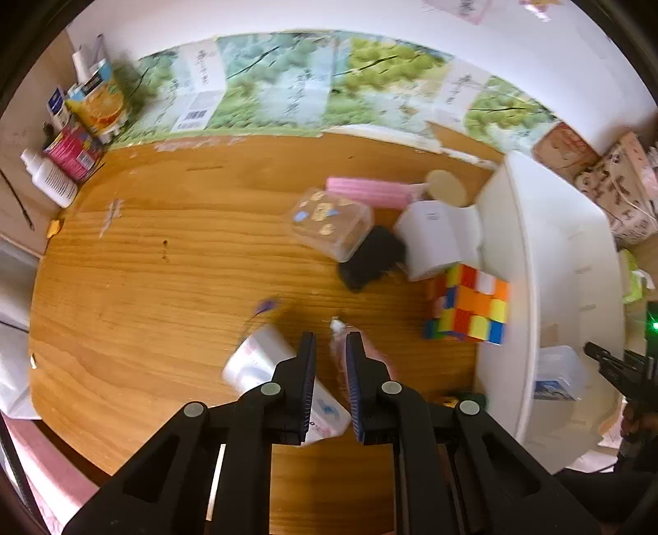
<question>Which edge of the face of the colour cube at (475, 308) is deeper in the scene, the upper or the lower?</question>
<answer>The upper edge</answer>
